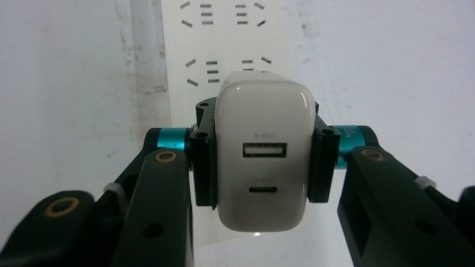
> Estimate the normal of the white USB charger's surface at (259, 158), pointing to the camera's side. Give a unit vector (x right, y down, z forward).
[0.02, 0.27, -0.96]
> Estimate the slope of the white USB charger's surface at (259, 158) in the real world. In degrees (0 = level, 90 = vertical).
24 deg.
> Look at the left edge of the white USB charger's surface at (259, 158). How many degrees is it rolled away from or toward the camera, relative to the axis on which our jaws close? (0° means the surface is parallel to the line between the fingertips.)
0 deg.
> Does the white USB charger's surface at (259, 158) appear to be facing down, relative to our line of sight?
Yes.
